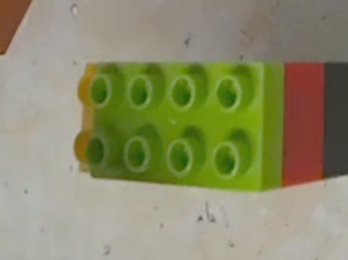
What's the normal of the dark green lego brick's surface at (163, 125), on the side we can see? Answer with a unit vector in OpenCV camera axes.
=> (-0.66, 0.04, -0.75)
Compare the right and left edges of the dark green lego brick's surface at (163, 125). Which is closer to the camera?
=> Right.
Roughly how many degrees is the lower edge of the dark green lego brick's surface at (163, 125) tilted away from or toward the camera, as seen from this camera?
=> 3 degrees away.
